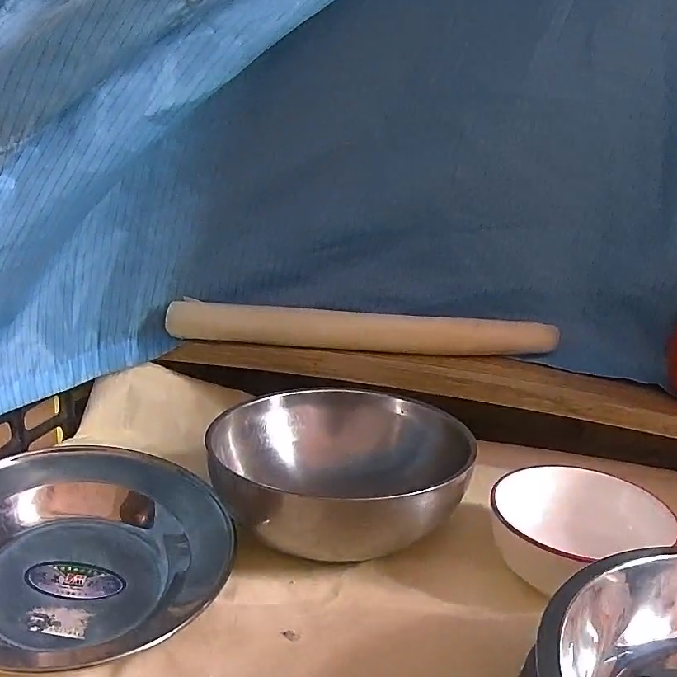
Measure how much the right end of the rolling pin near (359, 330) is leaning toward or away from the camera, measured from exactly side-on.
toward by 3 degrees
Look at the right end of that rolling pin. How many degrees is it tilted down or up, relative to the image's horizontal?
down by 4 degrees
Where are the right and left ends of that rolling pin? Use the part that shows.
(556, 349) and (164, 325)
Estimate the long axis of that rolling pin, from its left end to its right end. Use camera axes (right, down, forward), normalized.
x=0.99, y=0.08, z=-0.08
